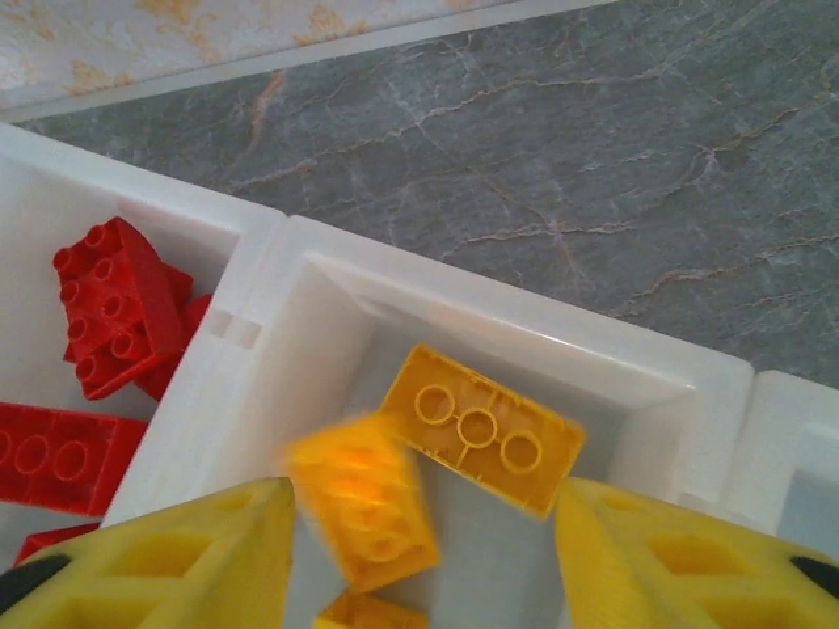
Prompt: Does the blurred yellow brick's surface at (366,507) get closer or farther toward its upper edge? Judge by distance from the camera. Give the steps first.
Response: Normal (right, down, forward): [0.06, 0.16, -0.98]
Result: Closer

